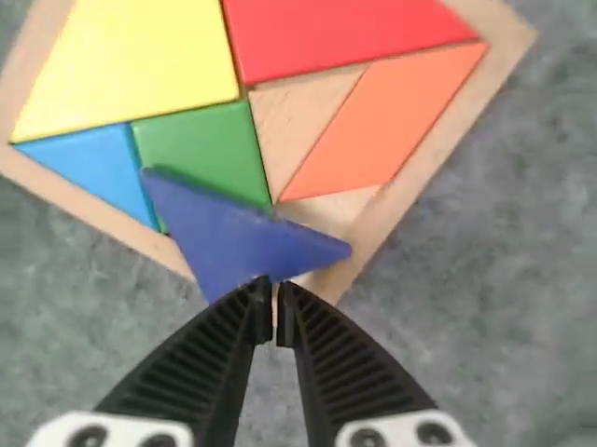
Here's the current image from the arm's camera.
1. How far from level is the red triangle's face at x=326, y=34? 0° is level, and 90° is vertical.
1 deg.
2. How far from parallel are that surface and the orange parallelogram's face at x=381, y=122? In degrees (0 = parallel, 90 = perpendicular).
3 deg.
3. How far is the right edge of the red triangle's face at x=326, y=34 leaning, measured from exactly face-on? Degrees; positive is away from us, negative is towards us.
7
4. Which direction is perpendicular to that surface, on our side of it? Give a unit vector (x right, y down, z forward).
x=0.05, y=0.27, z=-0.96
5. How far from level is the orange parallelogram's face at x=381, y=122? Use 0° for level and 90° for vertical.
2 deg.
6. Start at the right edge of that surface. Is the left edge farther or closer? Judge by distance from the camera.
Closer.
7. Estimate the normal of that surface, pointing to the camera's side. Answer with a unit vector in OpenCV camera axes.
x=0.07, y=0.33, z=-0.94
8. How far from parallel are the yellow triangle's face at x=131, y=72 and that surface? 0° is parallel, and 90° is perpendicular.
3 deg.
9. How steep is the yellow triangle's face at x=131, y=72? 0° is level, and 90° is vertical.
2 deg.
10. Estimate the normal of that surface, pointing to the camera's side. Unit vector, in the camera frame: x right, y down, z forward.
x=0.02, y=0.31, z=-0.95
